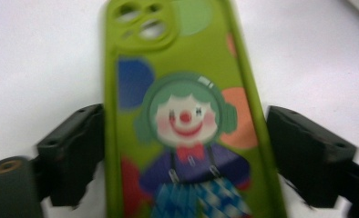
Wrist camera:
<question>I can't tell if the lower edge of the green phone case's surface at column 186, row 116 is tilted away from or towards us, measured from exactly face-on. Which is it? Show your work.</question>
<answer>Normal (right, down, forward): x=0.07, y=-0.30, z=-0.95
Result: Towards</answer>
